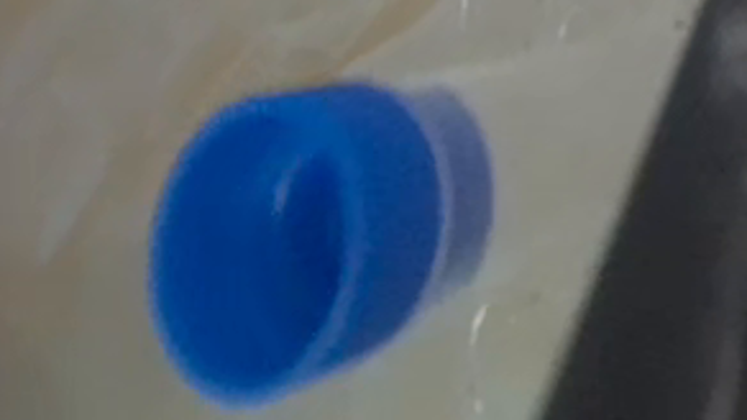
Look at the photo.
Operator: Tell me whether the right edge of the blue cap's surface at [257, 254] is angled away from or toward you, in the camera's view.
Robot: toward
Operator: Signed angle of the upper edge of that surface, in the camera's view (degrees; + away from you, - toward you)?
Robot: 2
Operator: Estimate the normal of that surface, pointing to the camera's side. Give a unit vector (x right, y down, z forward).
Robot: x=-0.39, y=-0.04, z=-0.92
